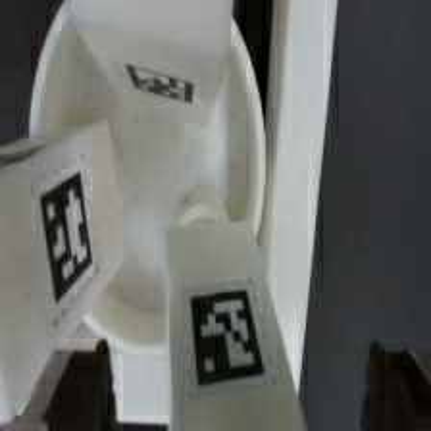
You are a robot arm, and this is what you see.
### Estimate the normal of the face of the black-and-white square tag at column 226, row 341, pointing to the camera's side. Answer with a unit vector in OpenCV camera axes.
x=0.03, y=-0.81, z=-0.58

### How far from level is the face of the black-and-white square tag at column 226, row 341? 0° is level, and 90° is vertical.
69°

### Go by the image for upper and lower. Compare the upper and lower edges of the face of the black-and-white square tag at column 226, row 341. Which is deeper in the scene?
Upper

